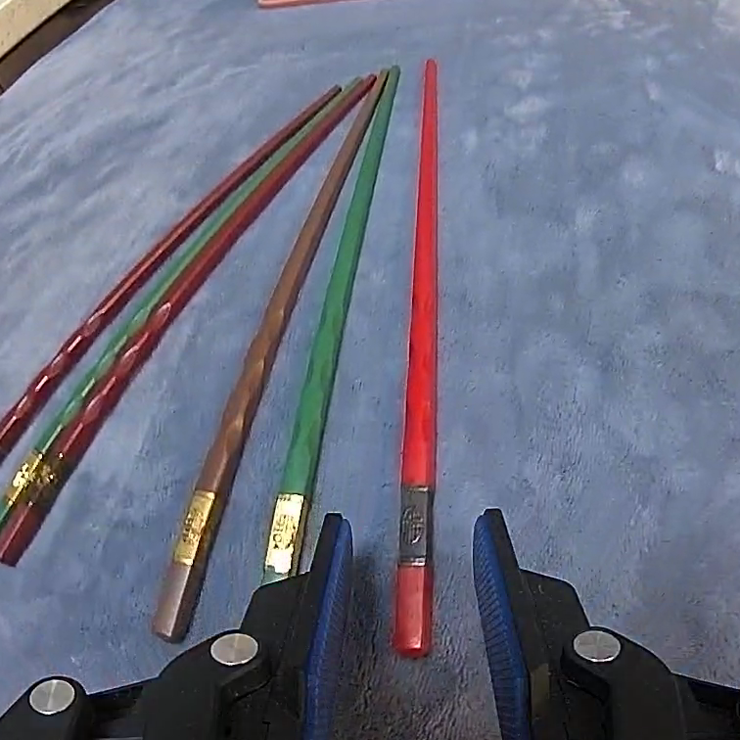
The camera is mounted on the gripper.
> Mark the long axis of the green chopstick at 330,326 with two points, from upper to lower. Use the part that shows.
393,68 and 279,587
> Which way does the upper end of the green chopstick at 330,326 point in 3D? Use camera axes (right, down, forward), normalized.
x=0.13, y=-0.83, z=0.54
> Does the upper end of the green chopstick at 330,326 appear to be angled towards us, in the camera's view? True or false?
false
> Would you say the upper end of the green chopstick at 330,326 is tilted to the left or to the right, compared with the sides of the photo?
right
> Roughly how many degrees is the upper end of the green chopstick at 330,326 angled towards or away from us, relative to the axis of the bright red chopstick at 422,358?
0°
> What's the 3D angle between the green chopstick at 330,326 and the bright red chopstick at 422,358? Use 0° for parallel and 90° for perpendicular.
4°
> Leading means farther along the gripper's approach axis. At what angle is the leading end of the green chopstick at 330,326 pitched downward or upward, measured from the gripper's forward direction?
up by 43°
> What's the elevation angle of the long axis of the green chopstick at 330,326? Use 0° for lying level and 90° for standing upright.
1°
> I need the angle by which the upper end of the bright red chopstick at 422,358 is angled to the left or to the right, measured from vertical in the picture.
right by 2°
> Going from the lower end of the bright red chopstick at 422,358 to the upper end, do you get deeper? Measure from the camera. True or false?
true
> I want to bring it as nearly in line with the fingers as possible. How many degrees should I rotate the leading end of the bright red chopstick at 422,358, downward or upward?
turn it down by 44°
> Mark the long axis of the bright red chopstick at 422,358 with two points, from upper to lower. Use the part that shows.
430,60 and 412,658
